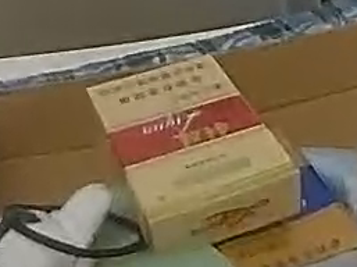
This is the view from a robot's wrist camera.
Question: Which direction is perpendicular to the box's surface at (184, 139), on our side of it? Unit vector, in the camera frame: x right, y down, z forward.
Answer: (-0.12, -0.77, -0.63)

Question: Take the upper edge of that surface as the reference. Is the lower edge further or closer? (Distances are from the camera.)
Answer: Closer.

